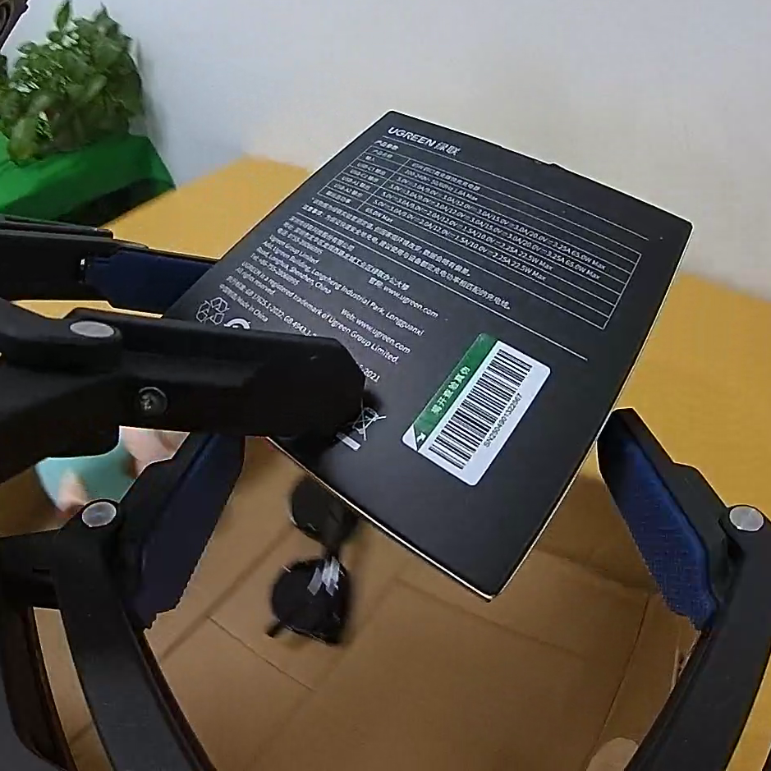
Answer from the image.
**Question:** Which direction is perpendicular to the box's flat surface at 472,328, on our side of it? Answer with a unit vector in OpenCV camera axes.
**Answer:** x=-0.14, y=-0.39, z=-0.91

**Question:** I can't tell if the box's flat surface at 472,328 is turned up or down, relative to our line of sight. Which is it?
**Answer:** up

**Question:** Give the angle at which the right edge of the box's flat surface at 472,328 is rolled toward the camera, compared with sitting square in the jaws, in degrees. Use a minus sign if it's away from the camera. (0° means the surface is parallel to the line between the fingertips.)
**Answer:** 5

